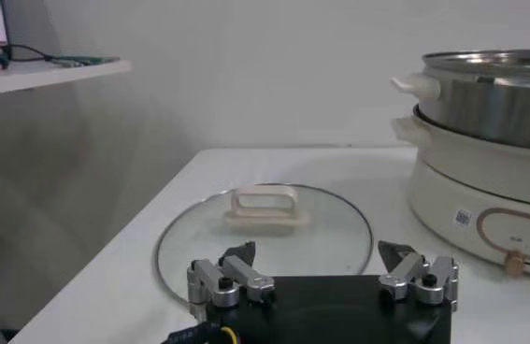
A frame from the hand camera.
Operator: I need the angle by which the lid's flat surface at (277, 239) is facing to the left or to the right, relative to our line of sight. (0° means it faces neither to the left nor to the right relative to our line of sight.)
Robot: 6 degrees left.
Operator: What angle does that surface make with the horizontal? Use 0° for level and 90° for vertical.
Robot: 1 degree.
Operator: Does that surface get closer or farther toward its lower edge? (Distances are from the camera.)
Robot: Closer.
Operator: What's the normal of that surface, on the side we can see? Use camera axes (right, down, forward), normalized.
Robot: [-0.07, -0.90, -0.42]
